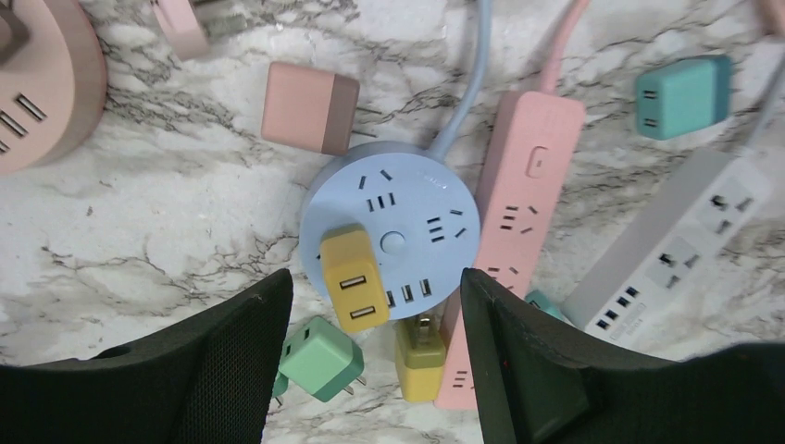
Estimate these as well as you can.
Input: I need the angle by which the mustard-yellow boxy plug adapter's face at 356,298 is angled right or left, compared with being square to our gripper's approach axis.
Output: right by 12 degrees
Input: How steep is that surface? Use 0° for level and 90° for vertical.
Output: 1 degree
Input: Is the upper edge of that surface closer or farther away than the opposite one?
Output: closer
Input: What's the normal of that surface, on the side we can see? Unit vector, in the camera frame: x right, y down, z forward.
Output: x=0.18, y=0.36, z=-0.92
